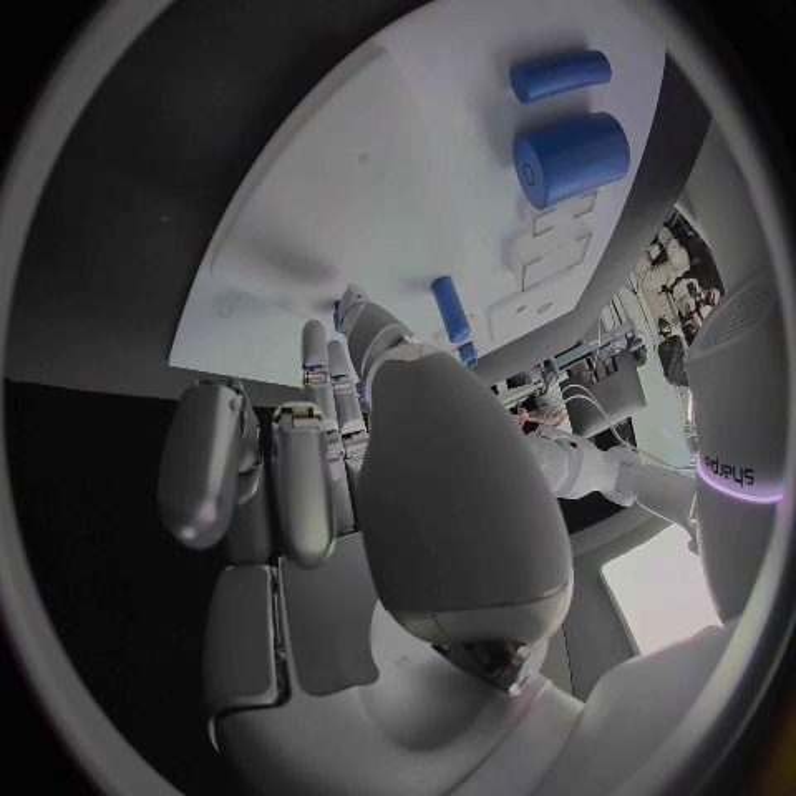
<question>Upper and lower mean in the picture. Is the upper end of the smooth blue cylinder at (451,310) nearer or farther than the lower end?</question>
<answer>Farther</answer>
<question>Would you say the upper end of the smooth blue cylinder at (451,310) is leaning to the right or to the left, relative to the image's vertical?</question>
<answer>To the left</answer>
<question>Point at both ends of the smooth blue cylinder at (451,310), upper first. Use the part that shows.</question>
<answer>(439,278) and (461,342)</answer>
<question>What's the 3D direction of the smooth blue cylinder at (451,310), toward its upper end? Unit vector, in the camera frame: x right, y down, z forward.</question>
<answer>x=-0.26, y=-0.93, z=0.26</answer>
